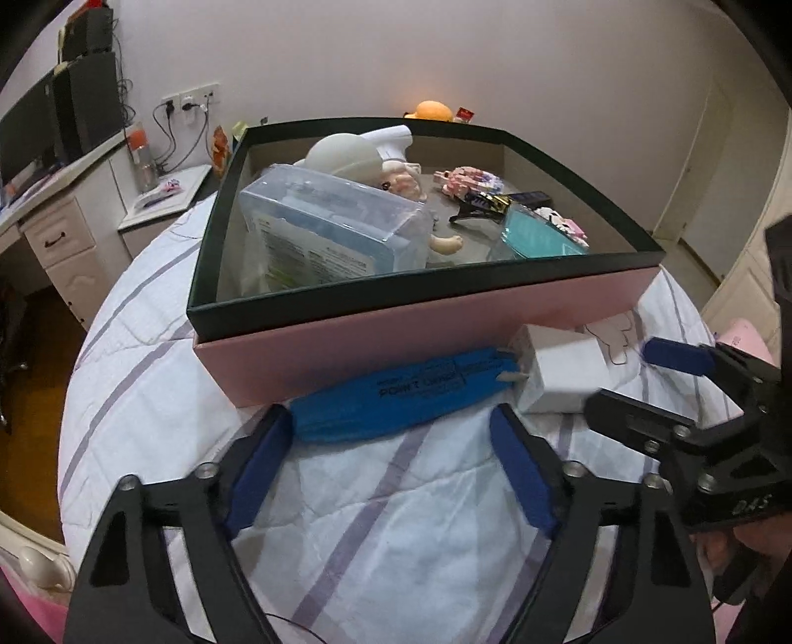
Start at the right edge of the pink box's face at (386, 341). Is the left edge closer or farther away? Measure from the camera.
Closer.

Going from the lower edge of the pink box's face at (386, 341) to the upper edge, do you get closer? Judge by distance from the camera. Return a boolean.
True

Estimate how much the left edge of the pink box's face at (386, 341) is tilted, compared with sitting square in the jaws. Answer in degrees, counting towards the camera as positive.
18

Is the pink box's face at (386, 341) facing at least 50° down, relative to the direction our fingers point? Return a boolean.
False

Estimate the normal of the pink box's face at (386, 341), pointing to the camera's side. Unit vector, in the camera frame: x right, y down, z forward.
x=0.32, y=0.72, z=-0.62

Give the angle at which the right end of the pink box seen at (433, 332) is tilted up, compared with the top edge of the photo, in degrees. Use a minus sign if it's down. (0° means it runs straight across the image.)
12

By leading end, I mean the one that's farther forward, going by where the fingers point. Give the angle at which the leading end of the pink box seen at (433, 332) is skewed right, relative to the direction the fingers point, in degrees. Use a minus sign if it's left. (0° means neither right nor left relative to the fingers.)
73

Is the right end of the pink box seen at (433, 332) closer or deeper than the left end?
Deeper.

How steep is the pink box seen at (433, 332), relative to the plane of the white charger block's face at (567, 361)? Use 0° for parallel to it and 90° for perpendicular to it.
3°.

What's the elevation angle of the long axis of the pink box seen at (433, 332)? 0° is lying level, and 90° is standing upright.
1°.

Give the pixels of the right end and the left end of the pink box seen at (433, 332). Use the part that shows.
(661, 279) and (199, 379)

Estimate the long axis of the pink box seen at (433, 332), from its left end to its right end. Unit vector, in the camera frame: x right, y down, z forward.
x=0.94, y=-0.18, z=0.28

